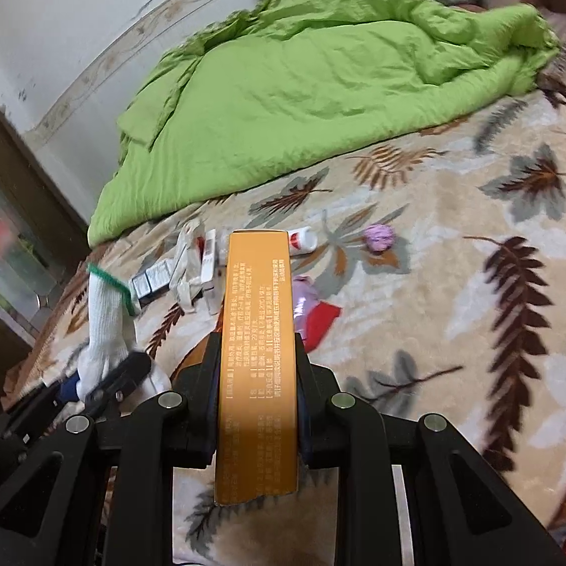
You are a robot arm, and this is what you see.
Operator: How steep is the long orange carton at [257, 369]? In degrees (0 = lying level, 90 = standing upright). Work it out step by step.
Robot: Ends: upper [253, 229]; lower [260, 506]
Axis, lower to upper (right, down, forward): (-0.07, -0.85, 0.52)
Up: (-0.41, -0.68, -0.60)
Result: 17 deg
